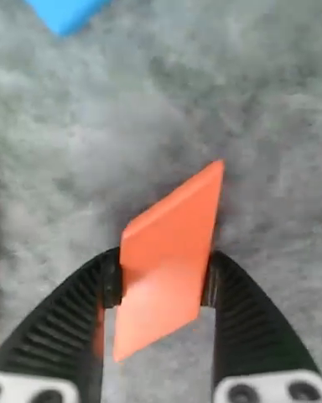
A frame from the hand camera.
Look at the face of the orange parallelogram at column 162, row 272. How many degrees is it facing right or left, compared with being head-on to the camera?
5 deg left
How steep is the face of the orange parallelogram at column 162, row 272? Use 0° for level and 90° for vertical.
0 deg
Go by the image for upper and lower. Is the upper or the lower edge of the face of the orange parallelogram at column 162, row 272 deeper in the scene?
lower
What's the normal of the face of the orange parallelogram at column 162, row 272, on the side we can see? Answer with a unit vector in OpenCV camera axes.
(-0.07, 0.43, -0.90)
